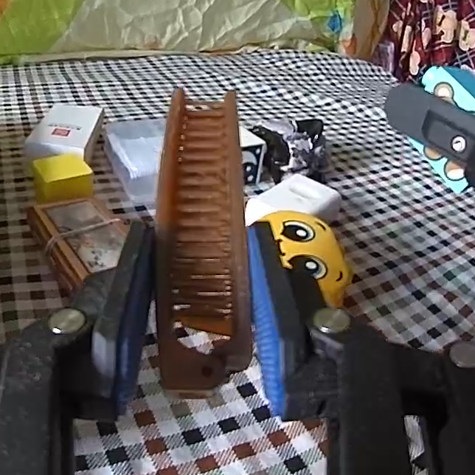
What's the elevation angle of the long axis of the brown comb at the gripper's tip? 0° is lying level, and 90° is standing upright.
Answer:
29°.
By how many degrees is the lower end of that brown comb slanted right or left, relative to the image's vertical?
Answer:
1° right.
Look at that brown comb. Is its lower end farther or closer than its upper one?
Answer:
Closer.
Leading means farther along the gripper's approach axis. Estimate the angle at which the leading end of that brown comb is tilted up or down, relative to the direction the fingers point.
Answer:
35° up.
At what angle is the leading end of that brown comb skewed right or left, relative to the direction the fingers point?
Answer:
1° left.
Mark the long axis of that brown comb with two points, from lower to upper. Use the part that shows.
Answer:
(204, 395) and (199, 90)
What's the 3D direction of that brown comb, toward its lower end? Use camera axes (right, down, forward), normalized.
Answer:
(0.06, 0.91, -0.42)
